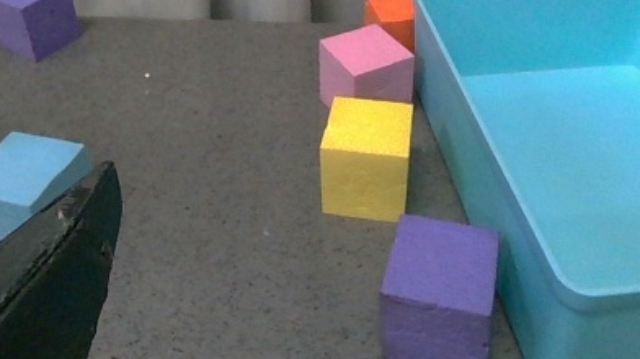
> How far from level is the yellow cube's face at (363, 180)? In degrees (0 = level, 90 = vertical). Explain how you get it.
Normal (right, down, forward): x=-0.21, y=0.71, z=-0.68
Up: x=-0.01, y=-0.73, z=-0.68
Result: 87°
